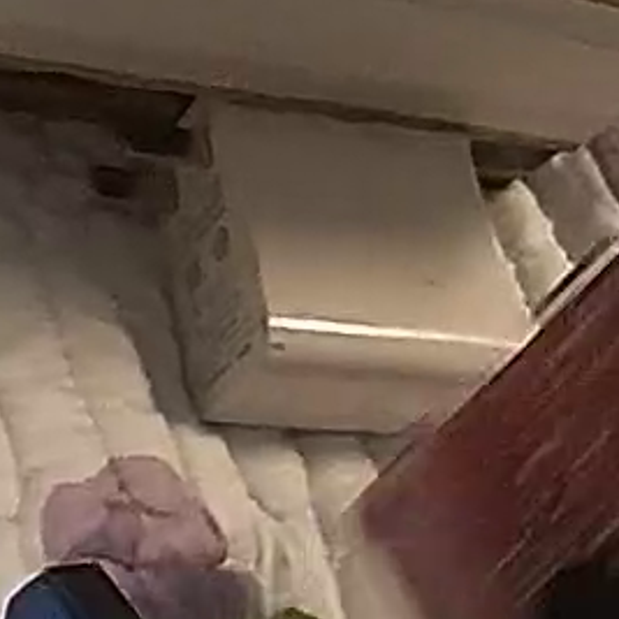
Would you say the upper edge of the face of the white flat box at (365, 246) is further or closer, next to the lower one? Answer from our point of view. Further
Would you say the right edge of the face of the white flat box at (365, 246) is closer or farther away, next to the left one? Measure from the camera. Farther away
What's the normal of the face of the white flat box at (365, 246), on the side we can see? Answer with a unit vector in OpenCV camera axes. x=0.50, y=-0.41, z=-0.76
